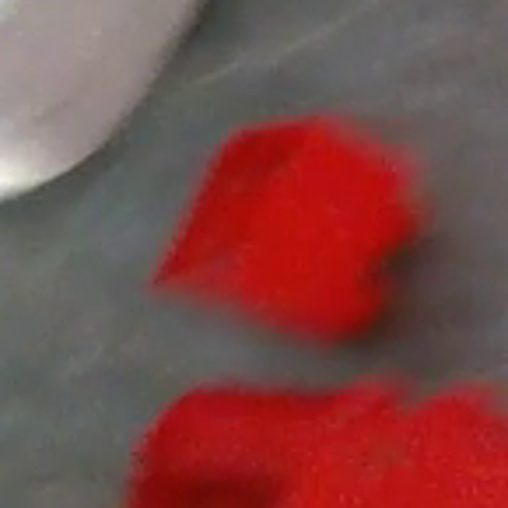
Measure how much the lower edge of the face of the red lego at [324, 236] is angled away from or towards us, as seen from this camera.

2° away.

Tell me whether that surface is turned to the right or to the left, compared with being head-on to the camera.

Right.

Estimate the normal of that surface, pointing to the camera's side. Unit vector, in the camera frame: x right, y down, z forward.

[0.31, 0.04, -0.95]

